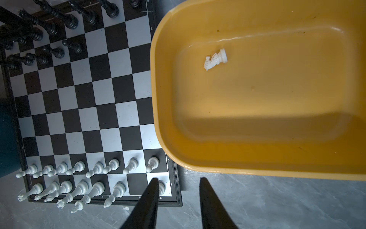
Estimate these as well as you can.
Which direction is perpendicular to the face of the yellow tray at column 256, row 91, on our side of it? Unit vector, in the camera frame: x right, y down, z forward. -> [-0.16, 0.11, -0.98]
